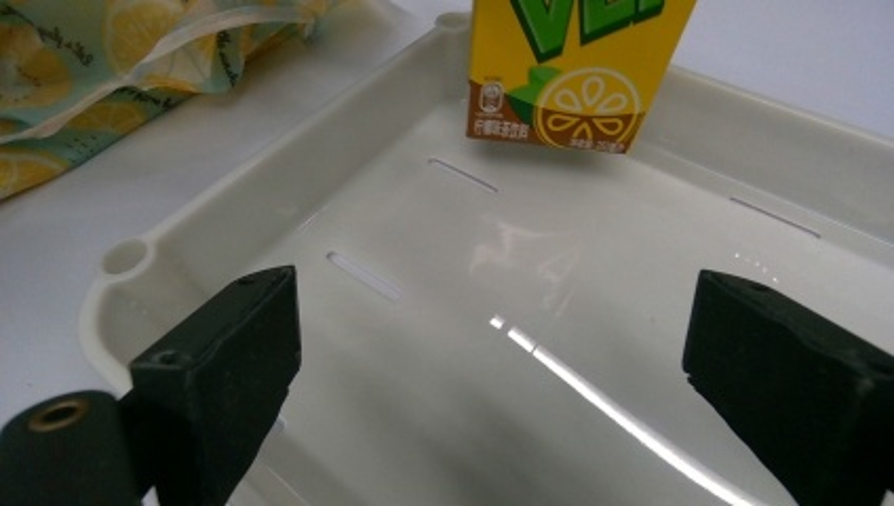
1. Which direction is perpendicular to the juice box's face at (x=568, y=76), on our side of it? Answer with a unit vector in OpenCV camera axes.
x=-0.14, y=0.76, z=-0.64
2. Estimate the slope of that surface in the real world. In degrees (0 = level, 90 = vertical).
86 degrees
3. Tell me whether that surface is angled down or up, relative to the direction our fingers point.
down
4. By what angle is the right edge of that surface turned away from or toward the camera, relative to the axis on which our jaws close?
toward by 8 degrees
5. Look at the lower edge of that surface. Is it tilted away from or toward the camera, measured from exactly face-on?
away
